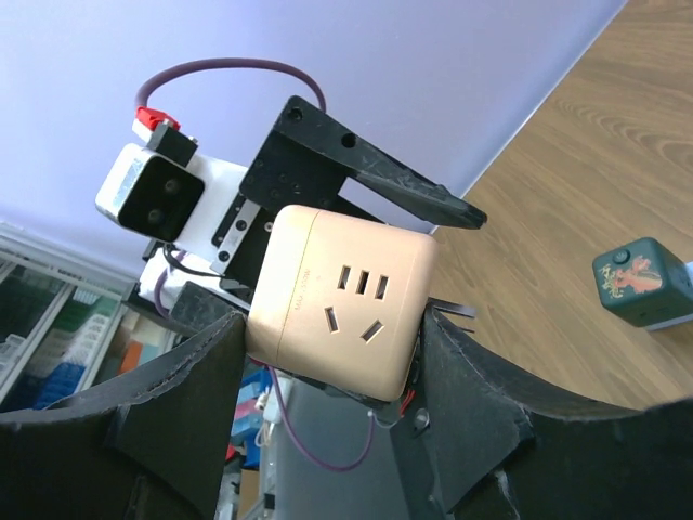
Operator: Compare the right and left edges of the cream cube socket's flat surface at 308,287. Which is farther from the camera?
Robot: Left
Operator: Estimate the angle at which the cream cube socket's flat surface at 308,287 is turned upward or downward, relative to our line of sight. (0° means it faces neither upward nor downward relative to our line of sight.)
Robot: 4° up
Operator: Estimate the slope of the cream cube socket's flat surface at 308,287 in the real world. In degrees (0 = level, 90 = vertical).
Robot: 55°
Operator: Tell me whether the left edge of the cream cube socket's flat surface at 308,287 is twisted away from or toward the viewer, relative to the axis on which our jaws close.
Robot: Away
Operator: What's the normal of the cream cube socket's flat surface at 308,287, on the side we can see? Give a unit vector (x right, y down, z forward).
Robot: [-0.16, -0.13, -0.98]
